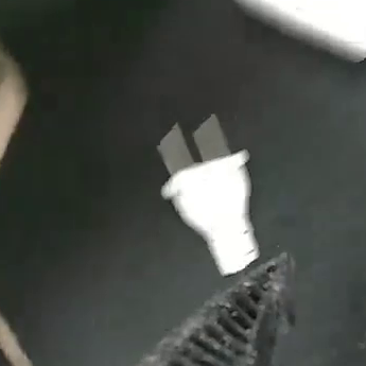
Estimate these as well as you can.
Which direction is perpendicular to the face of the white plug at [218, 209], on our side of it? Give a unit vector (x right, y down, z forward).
[-0.19, 0.04, -0.98]
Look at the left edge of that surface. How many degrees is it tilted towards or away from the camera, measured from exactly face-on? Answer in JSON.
{"direction": "away", "degrees": 7}
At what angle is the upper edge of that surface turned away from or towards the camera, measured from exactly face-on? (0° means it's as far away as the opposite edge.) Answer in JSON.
{"direction": "towards", "degrees": 6}
